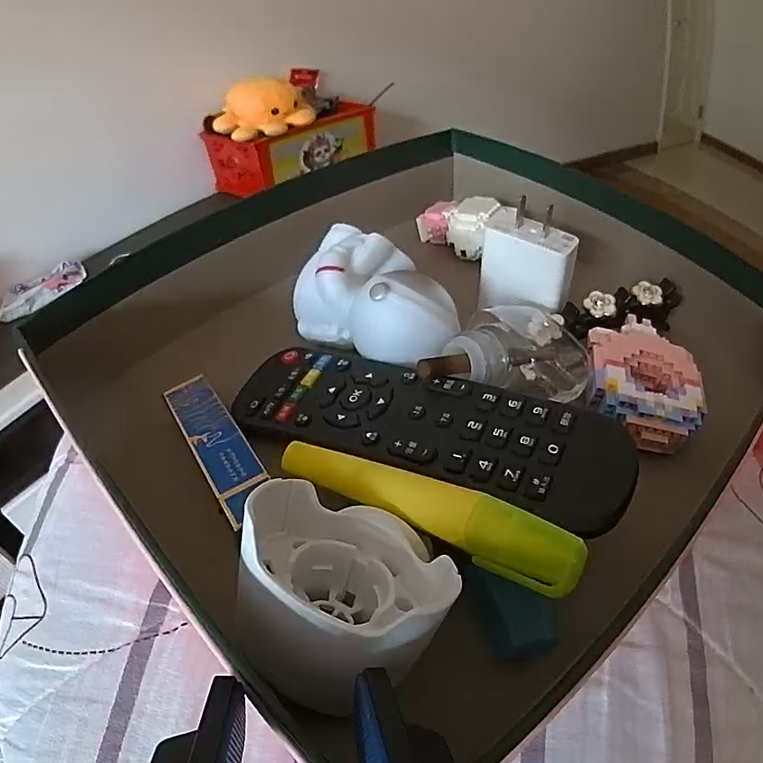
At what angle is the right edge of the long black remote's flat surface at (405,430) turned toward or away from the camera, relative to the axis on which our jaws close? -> Toward by 23°.
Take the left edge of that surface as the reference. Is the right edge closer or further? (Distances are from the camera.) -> Closer.
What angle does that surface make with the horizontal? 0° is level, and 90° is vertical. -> 14°.
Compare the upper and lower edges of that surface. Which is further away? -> Upper.
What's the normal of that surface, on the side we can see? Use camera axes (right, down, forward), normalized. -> (-0.26, -0.69, -0.67)
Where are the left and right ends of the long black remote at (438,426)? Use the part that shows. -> (238,379) and (634,489)
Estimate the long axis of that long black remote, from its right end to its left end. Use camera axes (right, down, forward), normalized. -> (-0.85, -0.18, 0.49)
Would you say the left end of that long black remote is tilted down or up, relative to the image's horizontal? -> Up.
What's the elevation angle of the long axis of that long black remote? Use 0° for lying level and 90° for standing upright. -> 10°.
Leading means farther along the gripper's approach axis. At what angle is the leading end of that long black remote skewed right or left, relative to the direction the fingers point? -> Left by 51°.
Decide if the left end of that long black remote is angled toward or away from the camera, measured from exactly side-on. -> Away.
